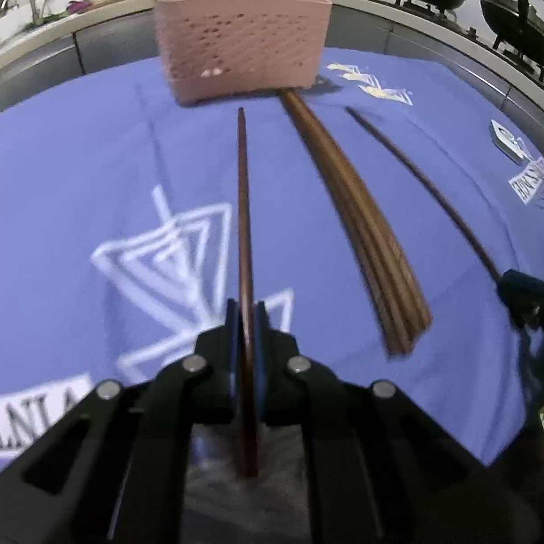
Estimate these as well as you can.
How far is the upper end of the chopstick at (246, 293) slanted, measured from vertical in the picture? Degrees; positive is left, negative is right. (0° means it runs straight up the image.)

1

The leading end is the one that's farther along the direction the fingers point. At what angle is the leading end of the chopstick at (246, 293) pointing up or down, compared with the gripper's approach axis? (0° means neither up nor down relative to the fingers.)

Up by 41 deg.

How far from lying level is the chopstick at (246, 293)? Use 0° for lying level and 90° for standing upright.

2 deg.

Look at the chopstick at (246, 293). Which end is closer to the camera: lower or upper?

Lower.

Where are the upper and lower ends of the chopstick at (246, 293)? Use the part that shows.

(241, 107) and (250, 477)

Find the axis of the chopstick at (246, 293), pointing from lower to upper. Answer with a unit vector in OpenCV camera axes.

[-0.07, -0.88, 0.47]

